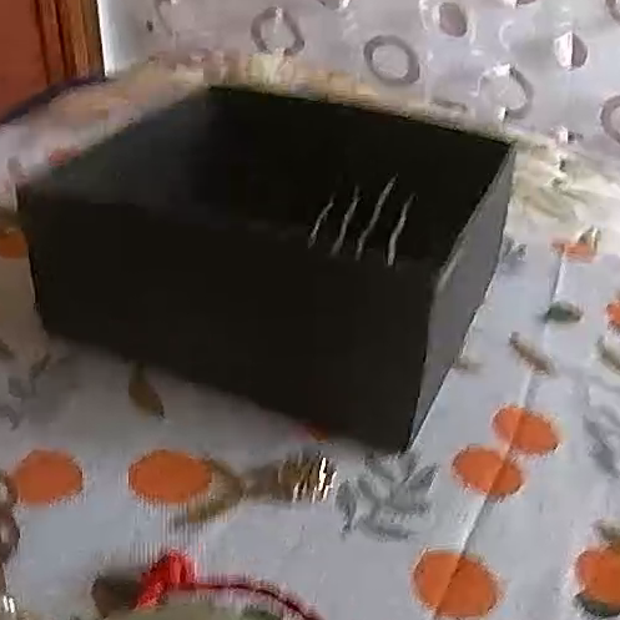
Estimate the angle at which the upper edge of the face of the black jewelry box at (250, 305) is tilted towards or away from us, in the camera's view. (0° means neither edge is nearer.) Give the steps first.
Normal (right, down, forward): x=-0.40, y=0.47, z=-0.79
Result: Towards by 32°
